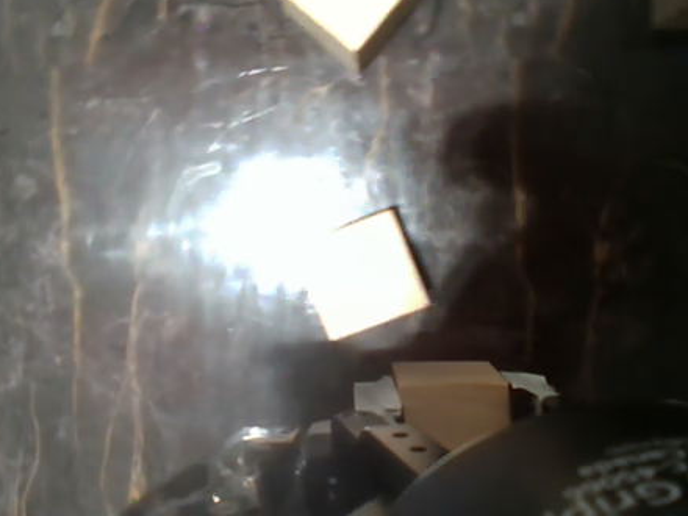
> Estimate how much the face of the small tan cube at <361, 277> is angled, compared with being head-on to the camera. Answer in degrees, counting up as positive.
-5
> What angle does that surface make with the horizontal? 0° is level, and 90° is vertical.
1°
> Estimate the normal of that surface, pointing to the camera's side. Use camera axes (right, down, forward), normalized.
[-0.02, 0.07, -1.00]
